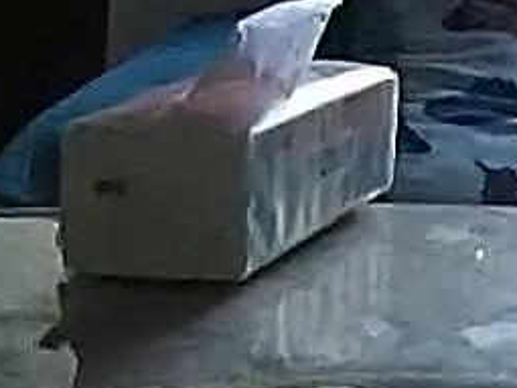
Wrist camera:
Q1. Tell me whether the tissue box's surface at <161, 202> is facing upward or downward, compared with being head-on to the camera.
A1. Down

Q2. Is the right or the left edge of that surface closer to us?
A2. Right

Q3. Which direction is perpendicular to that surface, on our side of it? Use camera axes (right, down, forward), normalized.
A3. x=-0.46, y=0.14, z=-0.87

